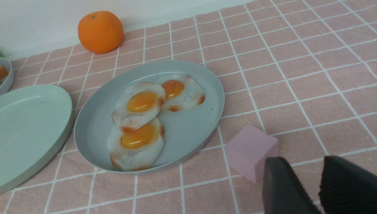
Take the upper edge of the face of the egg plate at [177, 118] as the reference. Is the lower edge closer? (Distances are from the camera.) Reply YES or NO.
YES

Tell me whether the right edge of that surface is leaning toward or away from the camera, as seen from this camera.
toward

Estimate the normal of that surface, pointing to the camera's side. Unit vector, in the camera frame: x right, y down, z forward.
x=-0.20, y=-0.69, z=-0.70

